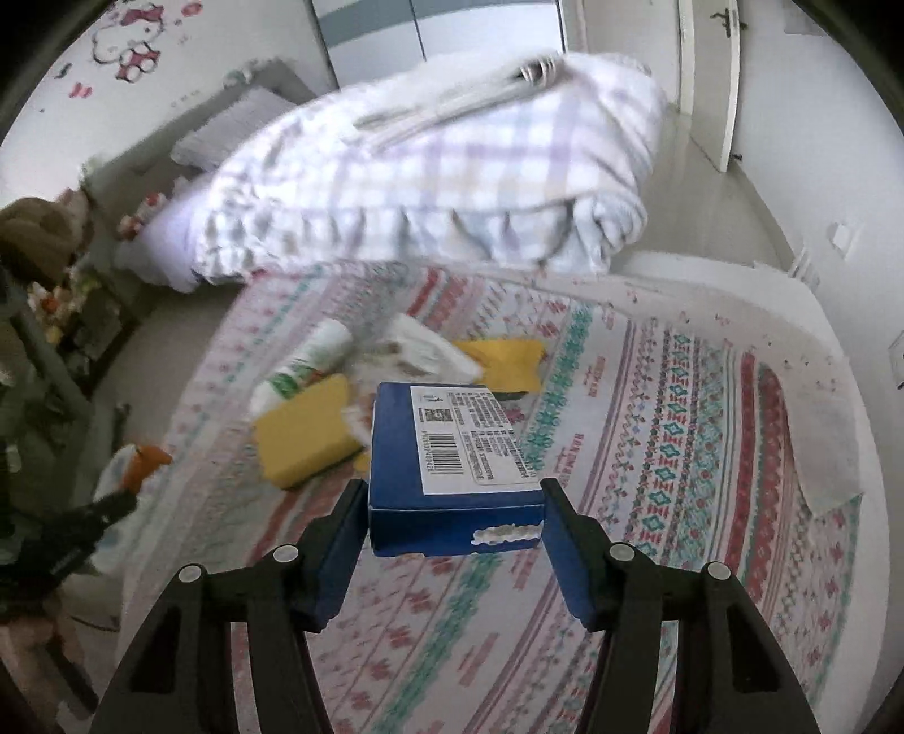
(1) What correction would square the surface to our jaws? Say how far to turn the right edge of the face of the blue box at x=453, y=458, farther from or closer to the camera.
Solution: Turn it 4 degrees closer to the camera.
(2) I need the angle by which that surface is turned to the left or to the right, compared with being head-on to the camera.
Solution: 7 degrees right.
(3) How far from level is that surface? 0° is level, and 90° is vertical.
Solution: 34 degrees.
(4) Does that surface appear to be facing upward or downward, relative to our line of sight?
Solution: Up.
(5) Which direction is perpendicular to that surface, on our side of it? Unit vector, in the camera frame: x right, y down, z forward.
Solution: x=0.07, y=-0.92, z=-0.38
